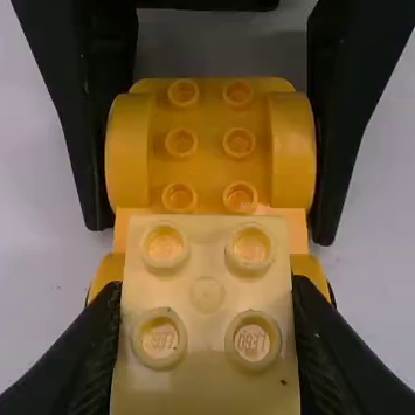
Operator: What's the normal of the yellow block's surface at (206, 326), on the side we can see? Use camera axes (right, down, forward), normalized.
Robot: [0.00, -0.36, -0.93]
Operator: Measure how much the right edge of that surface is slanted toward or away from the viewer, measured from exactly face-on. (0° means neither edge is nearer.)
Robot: 0°
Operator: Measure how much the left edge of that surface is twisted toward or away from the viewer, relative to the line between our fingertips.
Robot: 0°
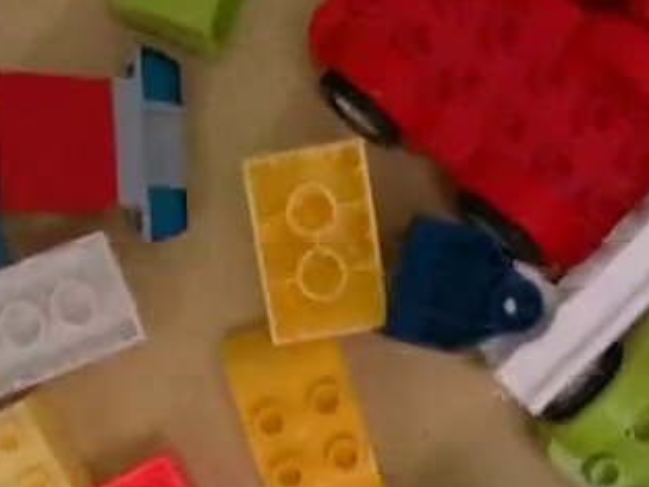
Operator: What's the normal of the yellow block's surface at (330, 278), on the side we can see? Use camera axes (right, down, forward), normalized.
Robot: [-0.12, -0.03, -0.99]
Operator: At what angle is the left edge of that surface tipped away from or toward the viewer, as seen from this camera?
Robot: 6° away
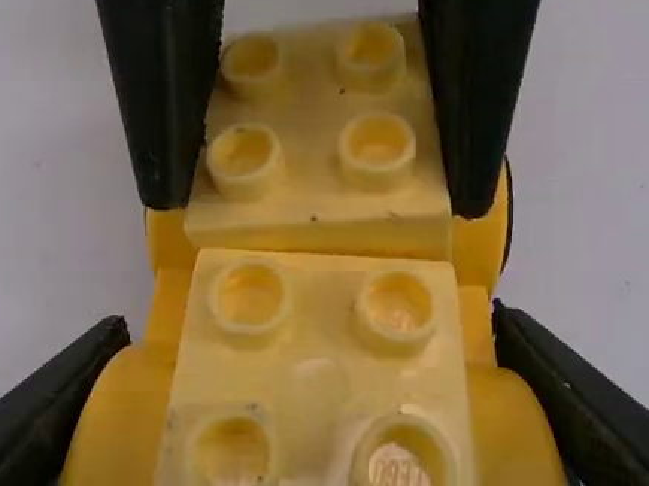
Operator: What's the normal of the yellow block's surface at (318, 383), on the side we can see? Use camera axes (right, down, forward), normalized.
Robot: [0.01, -0.46, -0.89]
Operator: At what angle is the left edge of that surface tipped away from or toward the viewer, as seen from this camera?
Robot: 0°
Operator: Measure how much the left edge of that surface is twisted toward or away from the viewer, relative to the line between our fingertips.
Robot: 0°
